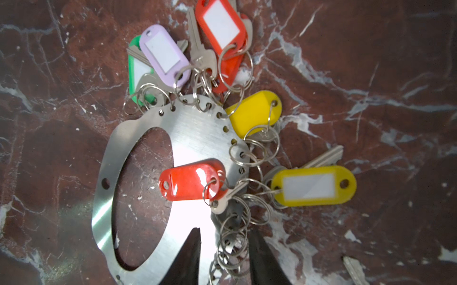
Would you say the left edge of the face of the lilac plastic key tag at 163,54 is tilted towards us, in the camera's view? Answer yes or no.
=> No.
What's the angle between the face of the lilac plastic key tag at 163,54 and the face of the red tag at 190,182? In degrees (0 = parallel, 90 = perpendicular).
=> 9°.
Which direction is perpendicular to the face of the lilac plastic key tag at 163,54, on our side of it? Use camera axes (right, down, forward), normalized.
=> (-0.16, -0.02, -0.99)
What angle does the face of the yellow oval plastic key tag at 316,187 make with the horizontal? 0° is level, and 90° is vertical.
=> 6°.
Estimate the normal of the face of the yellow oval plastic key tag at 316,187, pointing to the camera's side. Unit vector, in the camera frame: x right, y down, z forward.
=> (-0.06, 0.04, -1.00)
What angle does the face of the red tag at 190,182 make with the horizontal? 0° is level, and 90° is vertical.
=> 8°.
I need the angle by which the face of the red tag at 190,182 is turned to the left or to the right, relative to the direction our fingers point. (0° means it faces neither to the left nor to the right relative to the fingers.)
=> To the left by 23°.
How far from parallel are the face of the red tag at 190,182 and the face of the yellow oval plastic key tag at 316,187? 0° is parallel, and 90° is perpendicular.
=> 14°.
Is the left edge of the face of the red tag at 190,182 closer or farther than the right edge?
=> Farther.
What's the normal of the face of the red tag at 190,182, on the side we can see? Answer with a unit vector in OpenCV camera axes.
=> (-0.31, 0.02, -0.95)
